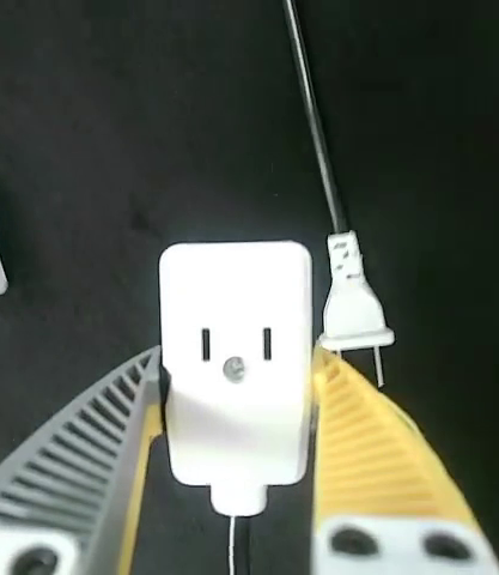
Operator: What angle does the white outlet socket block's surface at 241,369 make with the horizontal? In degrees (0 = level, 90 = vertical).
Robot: 4°
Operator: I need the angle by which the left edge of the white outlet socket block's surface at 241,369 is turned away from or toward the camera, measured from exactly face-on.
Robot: Away by 1°
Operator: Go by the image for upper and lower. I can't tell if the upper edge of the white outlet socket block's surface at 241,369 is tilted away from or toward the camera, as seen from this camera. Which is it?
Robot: Toward
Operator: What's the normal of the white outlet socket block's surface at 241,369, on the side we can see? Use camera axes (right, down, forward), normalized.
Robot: [0.00, 0.12, -0.99]
